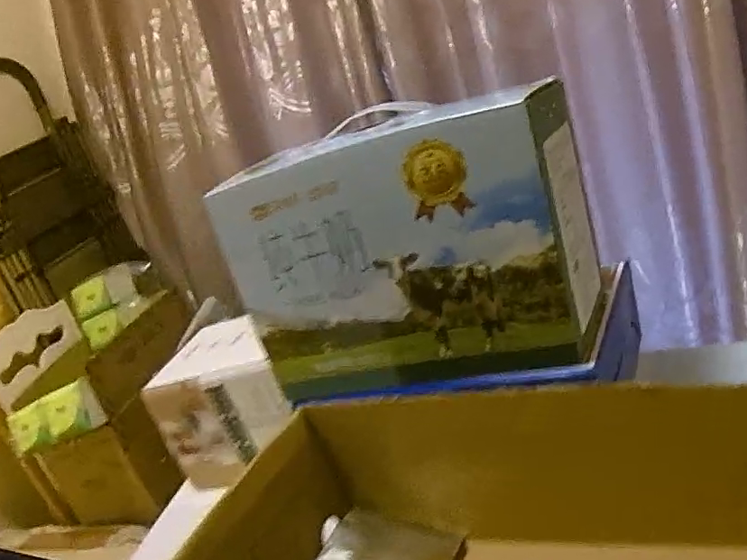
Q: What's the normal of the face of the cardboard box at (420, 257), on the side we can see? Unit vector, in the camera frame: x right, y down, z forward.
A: (-0.40, 0.39, -0.83)
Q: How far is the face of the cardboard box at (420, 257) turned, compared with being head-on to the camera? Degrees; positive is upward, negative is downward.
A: -22
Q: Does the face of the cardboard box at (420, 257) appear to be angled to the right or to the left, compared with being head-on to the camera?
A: Left
